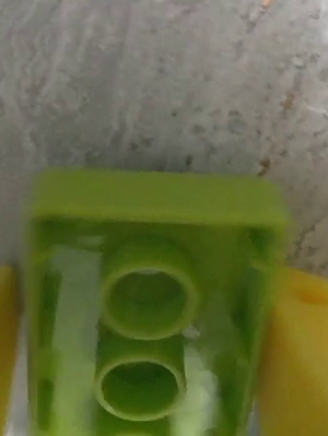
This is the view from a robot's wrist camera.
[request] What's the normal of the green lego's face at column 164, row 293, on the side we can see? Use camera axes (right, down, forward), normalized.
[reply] [0.02, 0.51, -0.86]
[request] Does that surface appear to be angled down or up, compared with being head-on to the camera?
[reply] Down
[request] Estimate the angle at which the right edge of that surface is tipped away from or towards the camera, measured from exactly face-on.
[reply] Away by 2 degrees
